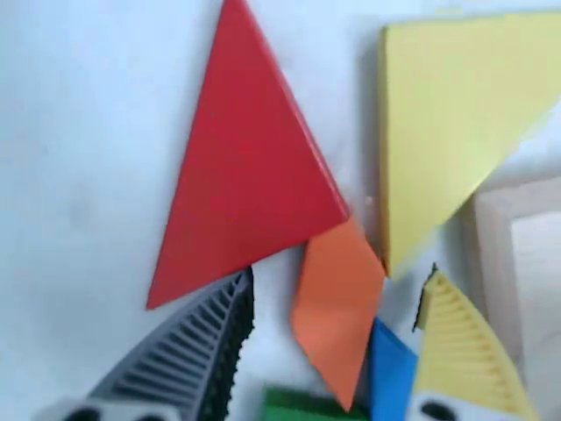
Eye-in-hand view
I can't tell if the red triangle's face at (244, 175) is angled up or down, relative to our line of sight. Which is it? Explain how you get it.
Normal (right, down, forward): x=-0.10, y=0.25, z=-0.96
Result: down
